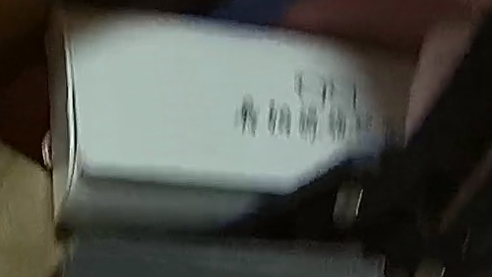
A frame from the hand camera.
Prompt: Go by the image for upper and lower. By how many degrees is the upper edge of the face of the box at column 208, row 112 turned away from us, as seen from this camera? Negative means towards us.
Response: 29

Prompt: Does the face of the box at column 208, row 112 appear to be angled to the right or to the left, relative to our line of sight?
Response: right

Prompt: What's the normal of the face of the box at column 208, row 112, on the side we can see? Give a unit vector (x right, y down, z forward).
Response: (0.39, -0.43, -0.82)

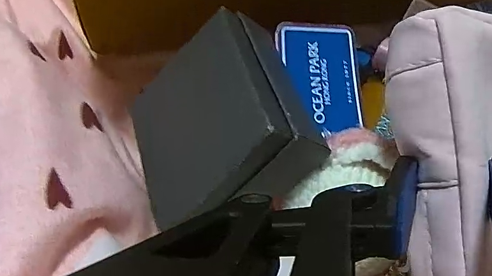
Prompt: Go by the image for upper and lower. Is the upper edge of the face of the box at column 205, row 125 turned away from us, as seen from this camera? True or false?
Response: true

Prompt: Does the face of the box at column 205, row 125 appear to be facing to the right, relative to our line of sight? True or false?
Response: false

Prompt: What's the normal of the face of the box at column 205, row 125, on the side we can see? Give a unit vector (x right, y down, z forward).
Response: (-0.71, -0.24, -0.66)

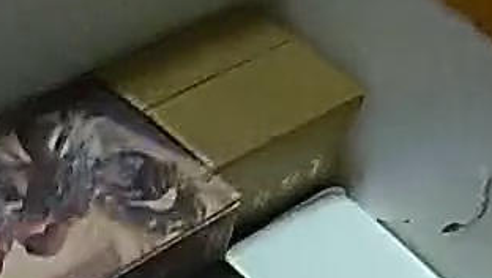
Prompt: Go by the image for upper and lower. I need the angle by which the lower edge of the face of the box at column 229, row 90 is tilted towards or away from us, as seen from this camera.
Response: 46° towards

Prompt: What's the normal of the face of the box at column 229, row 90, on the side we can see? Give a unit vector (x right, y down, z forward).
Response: (0.22, -0.67, -0.71)

